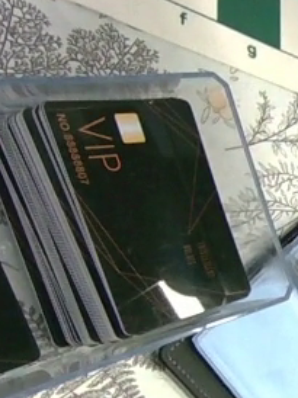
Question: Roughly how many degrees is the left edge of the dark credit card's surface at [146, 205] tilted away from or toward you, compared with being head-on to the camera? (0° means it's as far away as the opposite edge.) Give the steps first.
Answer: Normal (right, down, forward): [0.48, -0.18, -0.86]
Result: Toward by 29 degrees.

